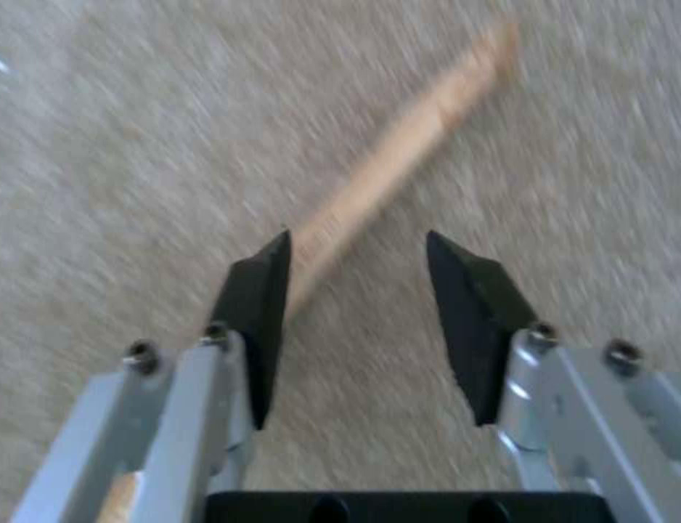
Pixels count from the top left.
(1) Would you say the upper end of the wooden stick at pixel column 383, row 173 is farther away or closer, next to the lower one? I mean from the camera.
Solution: farther away
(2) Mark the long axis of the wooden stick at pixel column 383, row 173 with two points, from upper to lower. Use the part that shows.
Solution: column 515, row 25 and column 272, row 297
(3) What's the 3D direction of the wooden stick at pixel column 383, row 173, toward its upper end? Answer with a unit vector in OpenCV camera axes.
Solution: x=0.75, y=-0.64, z=0.17
